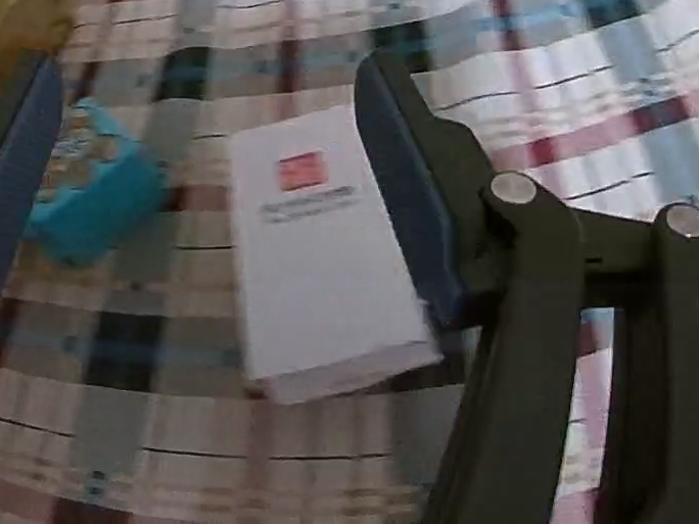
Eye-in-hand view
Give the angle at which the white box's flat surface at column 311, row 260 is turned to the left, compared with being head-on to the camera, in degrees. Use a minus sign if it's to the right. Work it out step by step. Normal (right, down, forward): (-0.11, -0.41, -0.91)
Result: 10
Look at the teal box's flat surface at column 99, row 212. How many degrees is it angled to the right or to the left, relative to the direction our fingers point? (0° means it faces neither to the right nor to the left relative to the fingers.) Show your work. Normal (right, down, forward): (0.73, 0.57, -0.36)
Fingers: (-0.19, -0.74, 0.65)
Result: Right by 37°.
